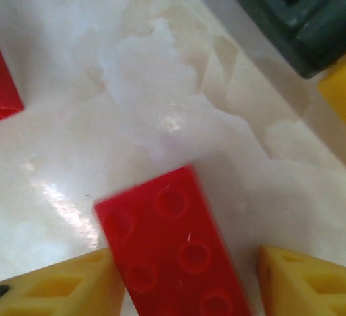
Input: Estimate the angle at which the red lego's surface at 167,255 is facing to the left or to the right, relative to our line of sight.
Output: Left by 7 deg
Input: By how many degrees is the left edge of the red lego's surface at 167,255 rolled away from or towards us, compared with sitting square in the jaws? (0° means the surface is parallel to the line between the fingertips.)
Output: Away by 2 deg
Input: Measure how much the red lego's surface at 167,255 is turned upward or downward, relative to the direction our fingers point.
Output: Up by 24 deg
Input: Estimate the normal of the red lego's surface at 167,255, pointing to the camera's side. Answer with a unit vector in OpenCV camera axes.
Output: x=-0.10, y=0.02, z=-0.99
